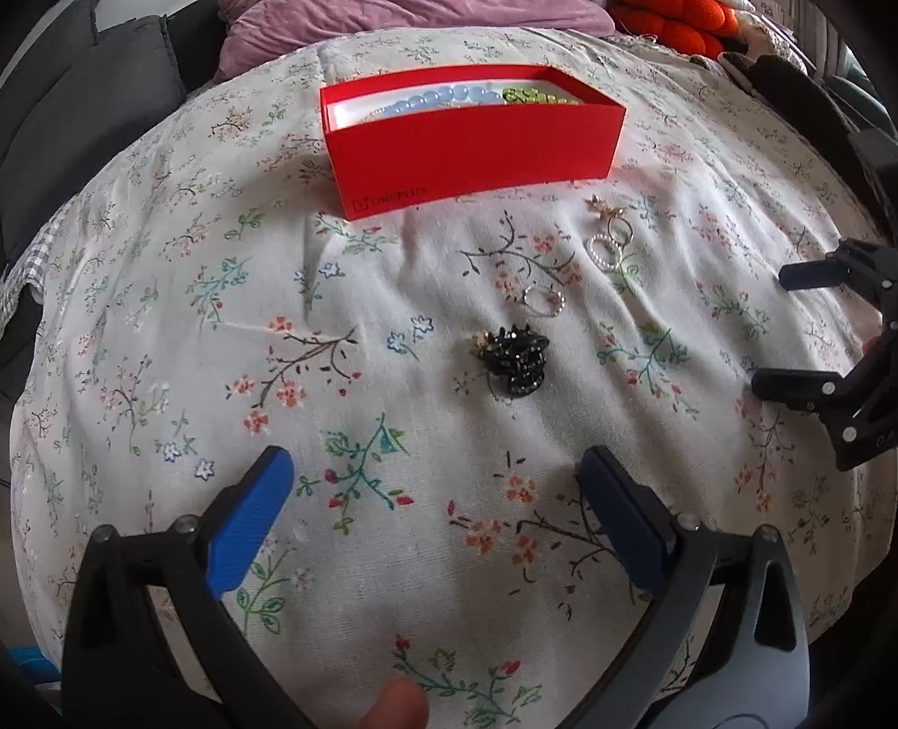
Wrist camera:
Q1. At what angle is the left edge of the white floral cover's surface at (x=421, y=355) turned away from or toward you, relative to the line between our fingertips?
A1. 3° away from me

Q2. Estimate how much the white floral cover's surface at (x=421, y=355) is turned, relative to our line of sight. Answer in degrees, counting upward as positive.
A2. 29

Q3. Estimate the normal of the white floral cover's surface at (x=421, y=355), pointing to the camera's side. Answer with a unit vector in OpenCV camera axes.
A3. [-0.01, -0.45, -0.89]

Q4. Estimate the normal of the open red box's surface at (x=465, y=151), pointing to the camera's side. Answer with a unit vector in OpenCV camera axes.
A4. [0.30, 0.84, -0.45]

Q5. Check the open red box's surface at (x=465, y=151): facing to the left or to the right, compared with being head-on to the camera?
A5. To the right

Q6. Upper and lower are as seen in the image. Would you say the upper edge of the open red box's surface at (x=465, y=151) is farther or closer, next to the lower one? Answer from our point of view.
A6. Closer

